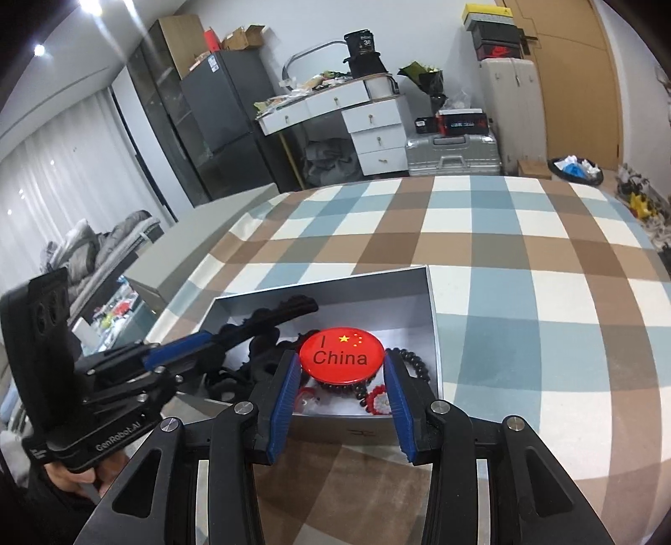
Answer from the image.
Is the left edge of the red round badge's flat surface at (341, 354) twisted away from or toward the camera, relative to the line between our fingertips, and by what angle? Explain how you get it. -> Normal (right, down, forward): (-0.01, -0.75, -0.66)
Line between the fingertips: (1.00, 0.00, -0.03)
Result: 1° toward the camera.
